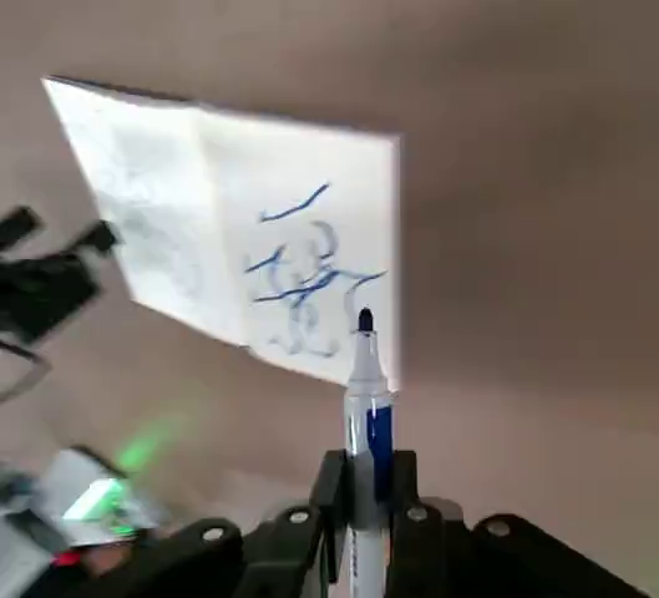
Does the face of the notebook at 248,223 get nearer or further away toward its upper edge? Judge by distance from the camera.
Nearer
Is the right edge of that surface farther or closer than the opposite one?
Closer
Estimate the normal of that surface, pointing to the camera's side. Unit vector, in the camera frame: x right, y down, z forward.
(-0.51, 0.53, -0.68)
